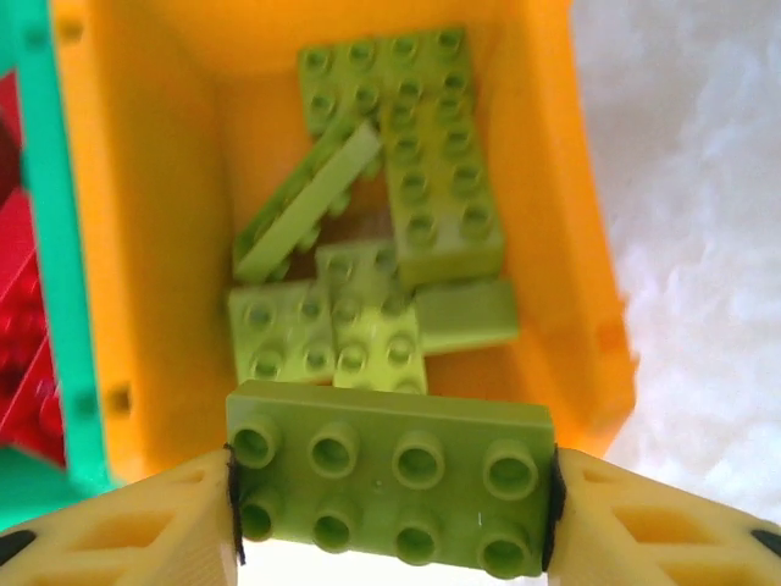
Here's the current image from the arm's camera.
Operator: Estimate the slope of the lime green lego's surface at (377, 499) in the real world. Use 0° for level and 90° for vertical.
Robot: 10 deg
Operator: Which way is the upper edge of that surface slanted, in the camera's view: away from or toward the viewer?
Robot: Toward
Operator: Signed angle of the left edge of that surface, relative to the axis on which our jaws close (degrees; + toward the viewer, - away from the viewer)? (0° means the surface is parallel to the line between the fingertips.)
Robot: -7
